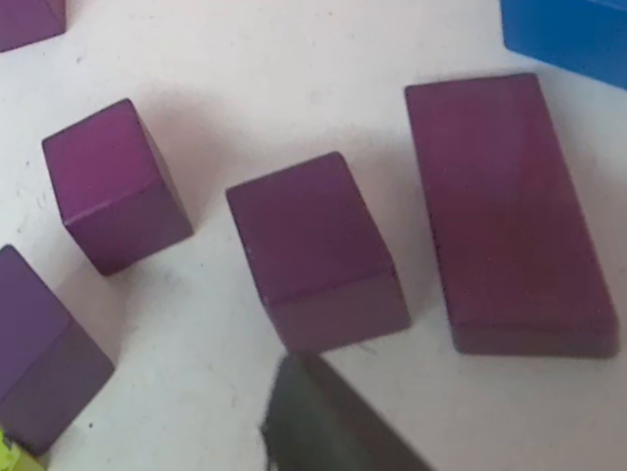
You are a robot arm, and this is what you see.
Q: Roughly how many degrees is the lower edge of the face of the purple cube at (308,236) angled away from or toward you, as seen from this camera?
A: Toward by 24 degrees.
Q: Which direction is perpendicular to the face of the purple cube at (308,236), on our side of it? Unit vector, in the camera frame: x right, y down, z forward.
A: [-0.16, -0.40, -0.90]
